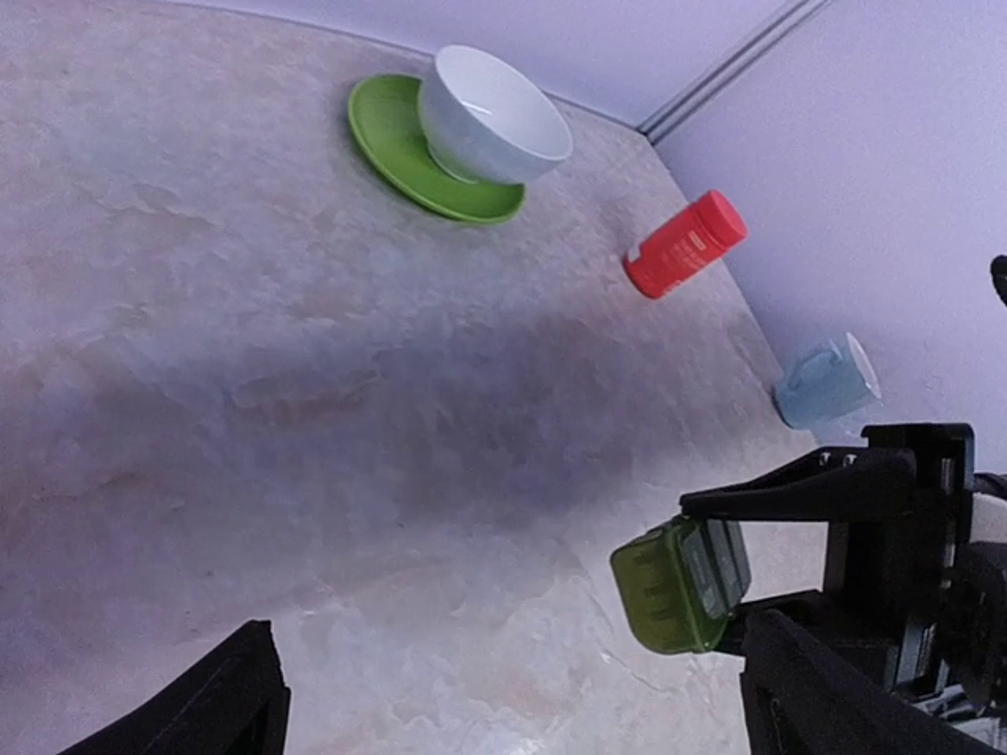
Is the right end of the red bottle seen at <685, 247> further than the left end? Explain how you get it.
Ends: right <735, 210>; left <634, 284>
Axis, left to right (right, down, forward): [0.60, -0.44, -0.67]
Result: No
